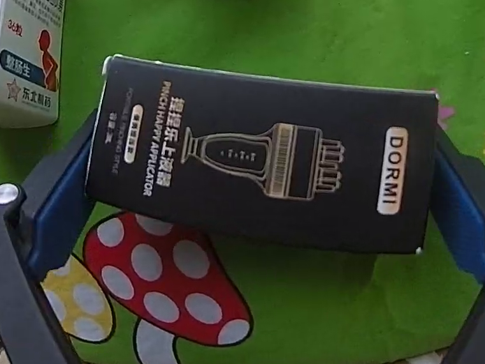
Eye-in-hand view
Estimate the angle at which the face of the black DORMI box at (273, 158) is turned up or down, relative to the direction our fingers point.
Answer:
38 degrees up
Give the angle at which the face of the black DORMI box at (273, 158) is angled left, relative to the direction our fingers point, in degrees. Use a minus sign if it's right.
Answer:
7
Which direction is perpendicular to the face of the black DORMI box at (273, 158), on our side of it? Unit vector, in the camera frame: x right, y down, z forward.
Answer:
x=-0.14, y=0.05, z=-0.99
